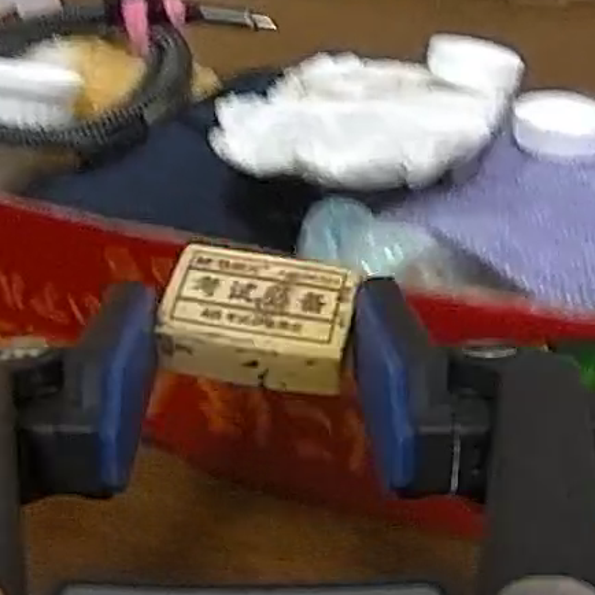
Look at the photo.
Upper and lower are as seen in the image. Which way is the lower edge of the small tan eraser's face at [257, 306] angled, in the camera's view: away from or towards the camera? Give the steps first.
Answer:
Normal (right, down, forward): [0.02, -0.66, -0.75]
Result: Towards.
